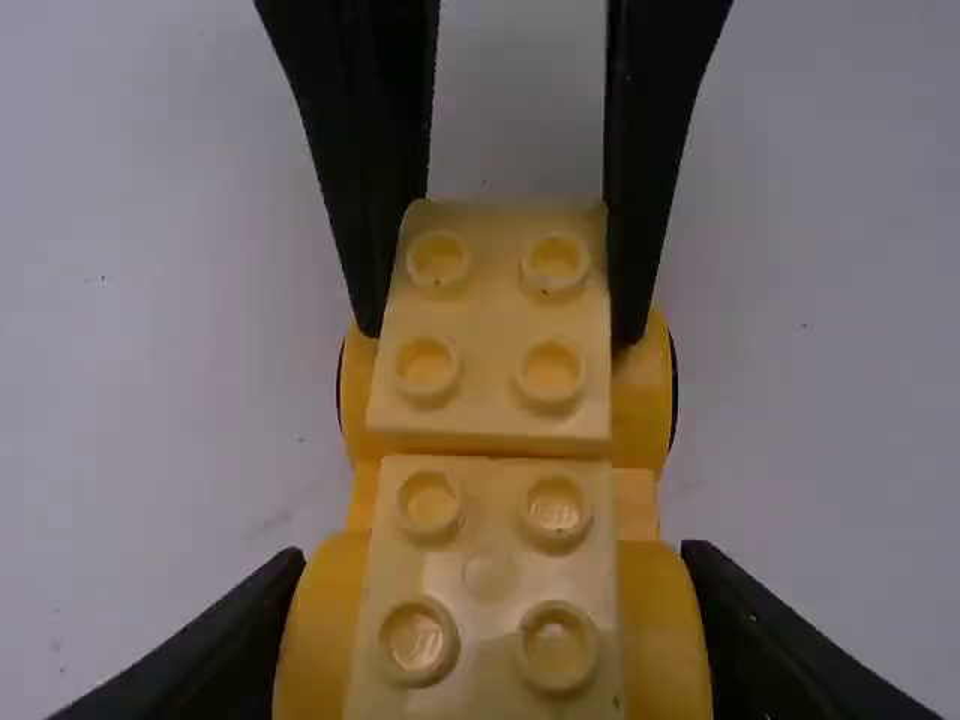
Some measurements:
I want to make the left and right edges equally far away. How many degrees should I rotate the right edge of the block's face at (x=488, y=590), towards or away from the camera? turn it 1 degree away from the camera
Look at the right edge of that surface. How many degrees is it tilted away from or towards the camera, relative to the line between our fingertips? 1 degree towards the camera
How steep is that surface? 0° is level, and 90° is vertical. 3 degrees
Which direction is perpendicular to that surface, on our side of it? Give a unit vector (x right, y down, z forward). (-0.04, -0.48, -0.87)
